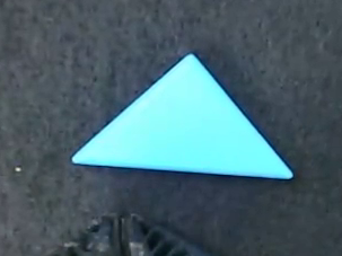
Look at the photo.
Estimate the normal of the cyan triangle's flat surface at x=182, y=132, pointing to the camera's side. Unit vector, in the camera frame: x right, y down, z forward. x=0.01, y=0.15, z=-0.99
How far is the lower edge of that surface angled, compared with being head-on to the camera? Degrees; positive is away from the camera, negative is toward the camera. 9
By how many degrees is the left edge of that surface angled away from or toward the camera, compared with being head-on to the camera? 2° toward
